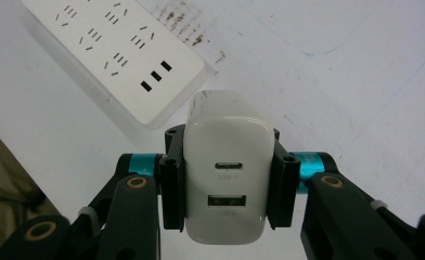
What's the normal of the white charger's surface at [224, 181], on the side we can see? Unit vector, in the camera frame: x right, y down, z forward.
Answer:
(0.05, 0.30, -0.95)
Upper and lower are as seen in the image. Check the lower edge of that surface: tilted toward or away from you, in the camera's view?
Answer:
Away
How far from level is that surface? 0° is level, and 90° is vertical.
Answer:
27 degrees
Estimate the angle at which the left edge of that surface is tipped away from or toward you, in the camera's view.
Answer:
Toward by 6 degrees
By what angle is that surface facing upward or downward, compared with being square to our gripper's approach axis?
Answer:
Up by 1 degree
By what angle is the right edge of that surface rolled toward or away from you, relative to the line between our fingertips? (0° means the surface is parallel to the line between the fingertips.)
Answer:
Toward by 1 degree
